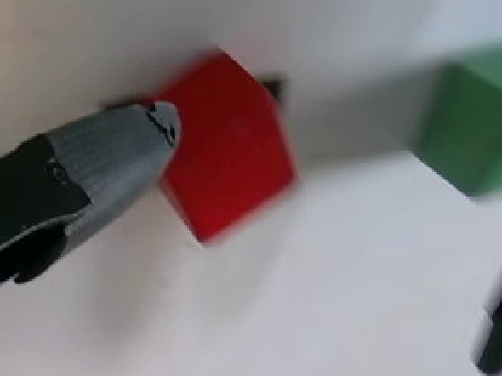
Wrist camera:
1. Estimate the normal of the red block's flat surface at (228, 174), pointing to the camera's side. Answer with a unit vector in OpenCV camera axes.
(0.42, 0.49, -0.76)
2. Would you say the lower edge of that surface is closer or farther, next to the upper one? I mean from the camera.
farther
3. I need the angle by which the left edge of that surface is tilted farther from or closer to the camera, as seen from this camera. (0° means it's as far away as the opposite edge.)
27 degrees closer
